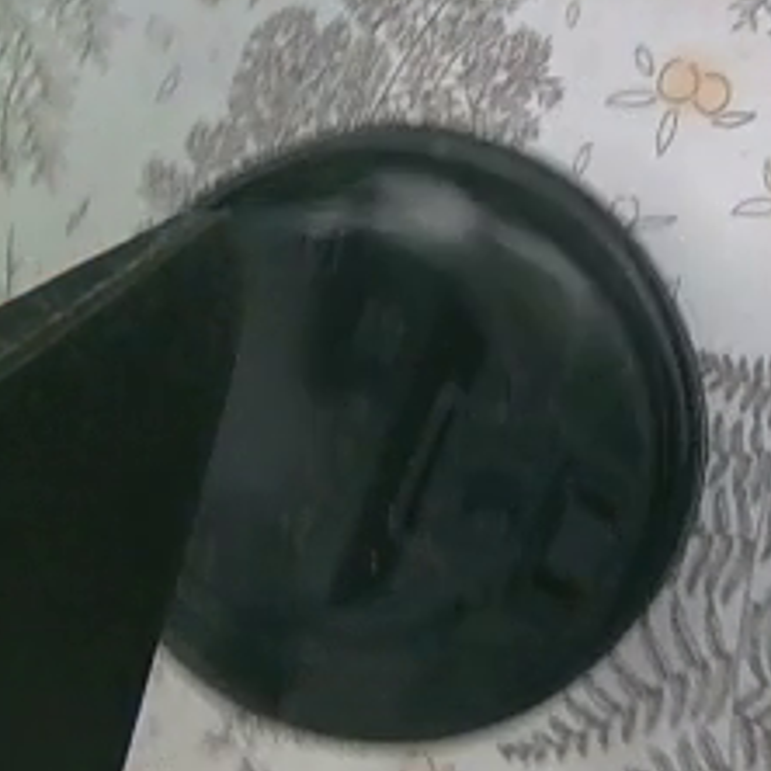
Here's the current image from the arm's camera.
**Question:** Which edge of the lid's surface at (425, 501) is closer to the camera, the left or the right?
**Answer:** the right edge

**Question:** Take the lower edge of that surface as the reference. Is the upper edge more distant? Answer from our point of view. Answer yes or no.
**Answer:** no

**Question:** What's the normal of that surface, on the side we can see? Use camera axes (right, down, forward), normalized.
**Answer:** (-0.30, 0.16, -0.94)

